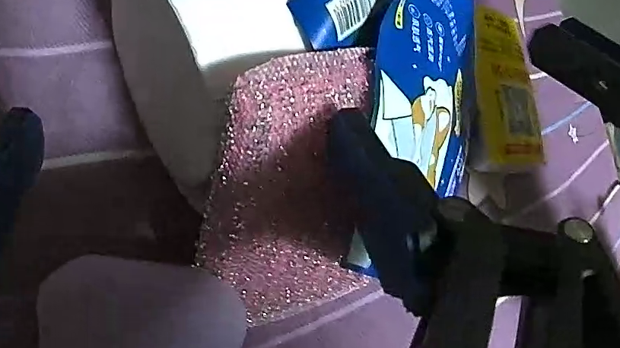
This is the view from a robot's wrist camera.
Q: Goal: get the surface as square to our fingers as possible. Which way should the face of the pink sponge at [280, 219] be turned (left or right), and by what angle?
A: Turn it left by 13°.
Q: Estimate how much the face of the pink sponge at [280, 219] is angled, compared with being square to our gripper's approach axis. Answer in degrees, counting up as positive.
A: 1
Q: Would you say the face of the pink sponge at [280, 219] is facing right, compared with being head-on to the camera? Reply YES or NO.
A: YES
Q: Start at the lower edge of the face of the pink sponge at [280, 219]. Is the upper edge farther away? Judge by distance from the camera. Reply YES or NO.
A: NO
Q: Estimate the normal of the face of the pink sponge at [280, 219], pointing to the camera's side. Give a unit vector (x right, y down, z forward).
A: [0.45, 0.57, -0.68]
